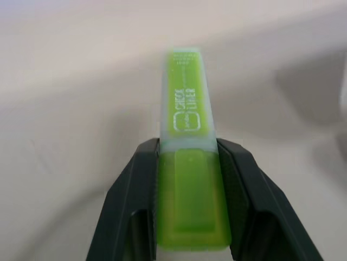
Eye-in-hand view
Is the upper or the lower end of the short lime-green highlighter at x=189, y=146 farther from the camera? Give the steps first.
Ends: lower x=194, y=250; upper x=184, y=49
Axis, upper to lower (right, down, forward): (-0.01, 0.77, -0.64)
Result: upper

